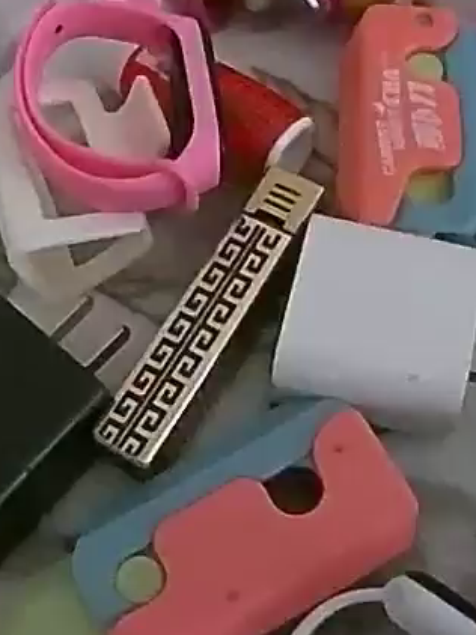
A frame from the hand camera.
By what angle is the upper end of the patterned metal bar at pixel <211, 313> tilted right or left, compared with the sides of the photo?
right by 33 degrees
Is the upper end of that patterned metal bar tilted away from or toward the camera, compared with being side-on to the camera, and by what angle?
away by 19 degrees
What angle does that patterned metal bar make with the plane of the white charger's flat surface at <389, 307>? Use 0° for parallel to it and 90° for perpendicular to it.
0 degrees
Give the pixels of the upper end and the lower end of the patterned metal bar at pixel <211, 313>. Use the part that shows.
<304, 167> and <116, 459>
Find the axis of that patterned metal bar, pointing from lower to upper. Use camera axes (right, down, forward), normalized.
[0.51, -0.80, 0.33]
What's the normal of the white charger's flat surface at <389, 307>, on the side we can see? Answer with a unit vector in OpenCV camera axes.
[-0.05, -0.40, -0.91]
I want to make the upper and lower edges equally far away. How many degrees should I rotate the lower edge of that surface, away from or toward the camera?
turn it away from the camera by 25 degrees
